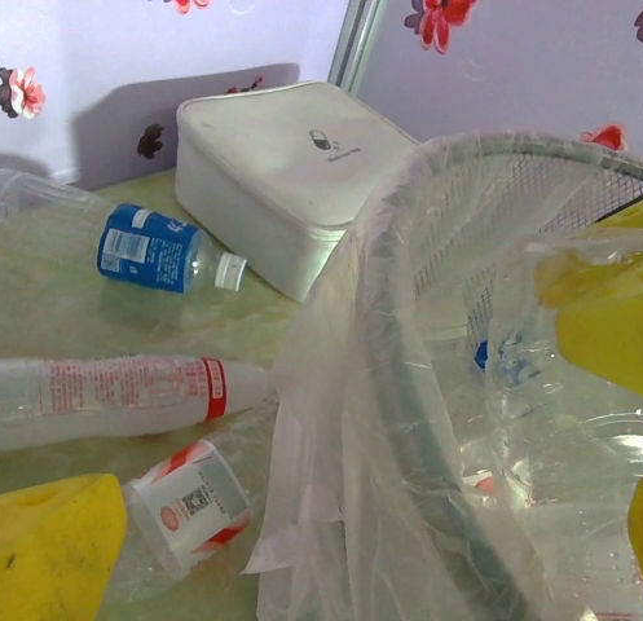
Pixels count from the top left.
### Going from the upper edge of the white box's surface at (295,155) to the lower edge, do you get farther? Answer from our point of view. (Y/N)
N

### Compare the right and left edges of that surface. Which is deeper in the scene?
right

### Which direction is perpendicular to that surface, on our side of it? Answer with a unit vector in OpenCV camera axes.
[0.27, -0.66, -0.70]

